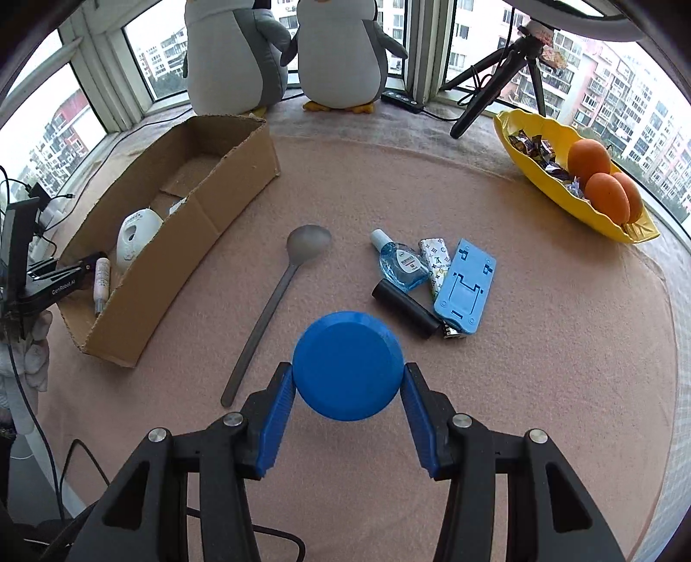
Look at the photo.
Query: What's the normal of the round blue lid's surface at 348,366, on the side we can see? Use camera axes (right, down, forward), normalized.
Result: (-0.02, -0.19, -0.98)
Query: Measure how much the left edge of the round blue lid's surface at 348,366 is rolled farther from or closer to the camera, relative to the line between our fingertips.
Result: 1 degree farther
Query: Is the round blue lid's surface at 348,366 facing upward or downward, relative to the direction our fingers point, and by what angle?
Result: 22 degrees up
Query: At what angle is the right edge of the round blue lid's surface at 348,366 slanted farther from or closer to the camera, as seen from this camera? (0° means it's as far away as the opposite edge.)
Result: 1 degree closer
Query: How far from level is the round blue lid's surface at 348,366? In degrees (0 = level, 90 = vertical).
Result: 16 degrees
